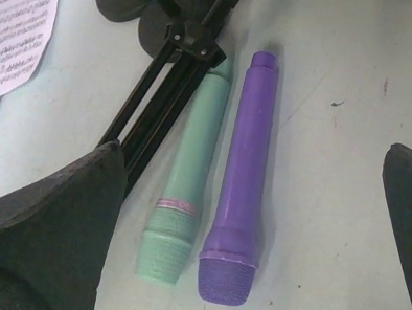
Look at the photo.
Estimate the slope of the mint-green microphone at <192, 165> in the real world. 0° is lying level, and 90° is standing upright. 5 degrees
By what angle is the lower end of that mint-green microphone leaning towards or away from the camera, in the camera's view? towards by 20 degrees
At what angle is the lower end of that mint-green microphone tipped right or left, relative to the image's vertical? left by 16 degrees
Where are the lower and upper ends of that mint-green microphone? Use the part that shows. <158, 282> and <223, 57>
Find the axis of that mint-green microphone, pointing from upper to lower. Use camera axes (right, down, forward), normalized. (-0.25, 0.90, -0.36)
